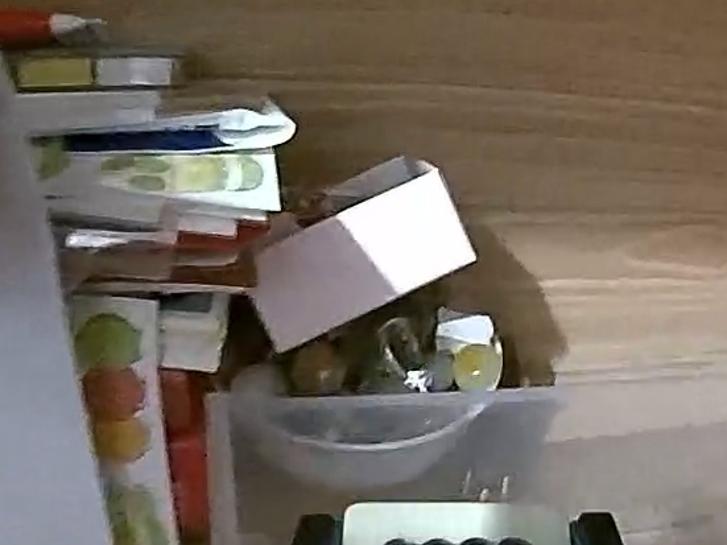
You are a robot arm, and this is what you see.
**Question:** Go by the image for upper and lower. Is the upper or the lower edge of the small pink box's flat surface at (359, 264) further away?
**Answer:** the lower edge

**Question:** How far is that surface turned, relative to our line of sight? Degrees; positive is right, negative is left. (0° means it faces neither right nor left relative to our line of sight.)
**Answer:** 5

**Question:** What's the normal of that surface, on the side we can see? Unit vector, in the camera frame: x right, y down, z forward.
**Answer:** (0.09, 0.26, -0.96)

